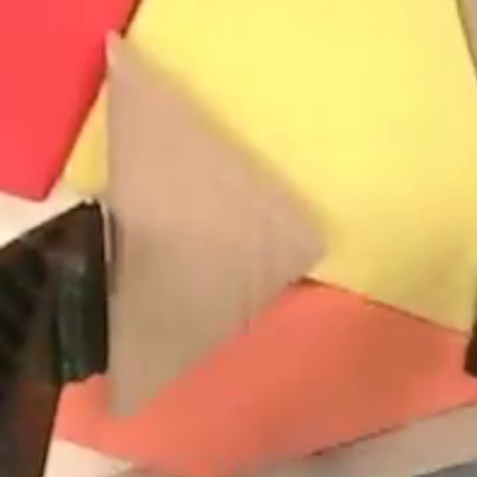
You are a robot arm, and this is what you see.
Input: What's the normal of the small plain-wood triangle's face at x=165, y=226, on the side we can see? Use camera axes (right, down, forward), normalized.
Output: [-0.22, 0.41, -0.89]
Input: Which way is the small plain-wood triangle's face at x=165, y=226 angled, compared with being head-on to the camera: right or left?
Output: left
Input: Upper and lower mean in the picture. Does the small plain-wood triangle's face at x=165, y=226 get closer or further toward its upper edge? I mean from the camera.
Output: closer
